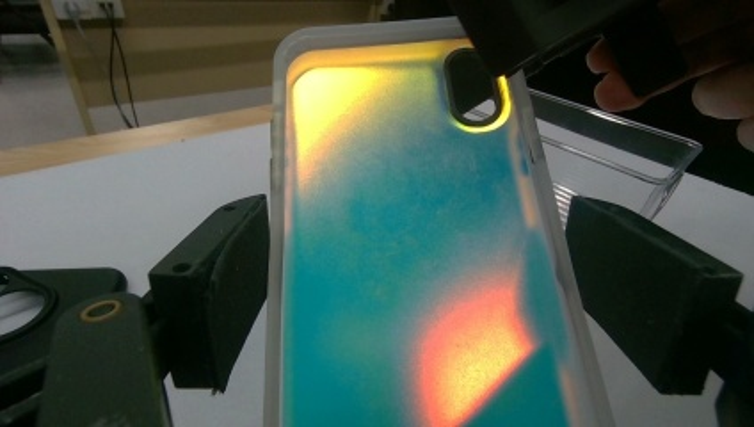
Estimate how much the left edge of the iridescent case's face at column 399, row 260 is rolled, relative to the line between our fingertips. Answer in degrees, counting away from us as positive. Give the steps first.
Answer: Normal (right, down, forward): (-0.03, -0.35, -0.94)
Line between the fingertips: (1.00, 0.00, 0.00)
Result: 2
